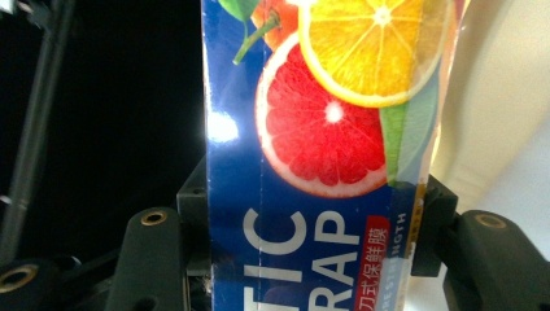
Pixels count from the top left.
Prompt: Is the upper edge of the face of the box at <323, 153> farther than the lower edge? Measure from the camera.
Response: nope

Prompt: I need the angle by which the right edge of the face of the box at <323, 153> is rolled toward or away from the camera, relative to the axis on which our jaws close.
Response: 5° toward

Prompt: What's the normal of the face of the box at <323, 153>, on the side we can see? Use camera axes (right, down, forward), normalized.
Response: [-0.08, 0.27, -0.96]

